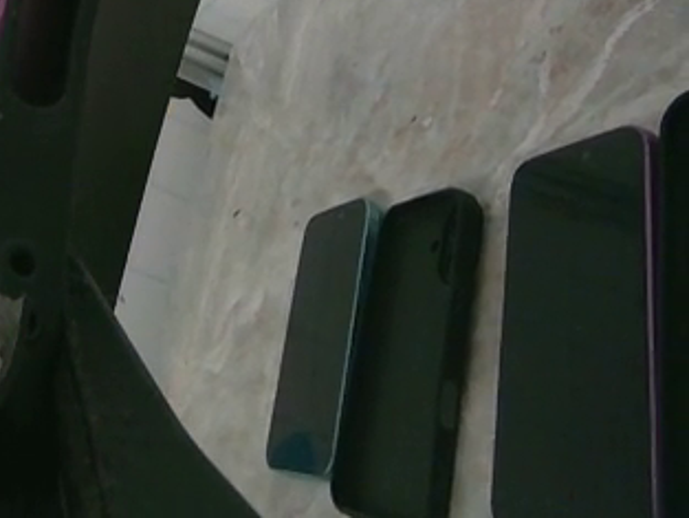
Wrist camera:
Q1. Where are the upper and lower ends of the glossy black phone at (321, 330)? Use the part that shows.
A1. (344, 194) and (295, 477)

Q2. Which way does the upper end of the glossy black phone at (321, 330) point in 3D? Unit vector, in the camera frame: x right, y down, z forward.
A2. (0.20, -0.94, 0.28)

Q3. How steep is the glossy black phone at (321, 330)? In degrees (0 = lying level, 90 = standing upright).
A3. 3 deg

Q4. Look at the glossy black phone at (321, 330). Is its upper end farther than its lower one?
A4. yep

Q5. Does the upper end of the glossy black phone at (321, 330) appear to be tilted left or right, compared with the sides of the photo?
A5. right

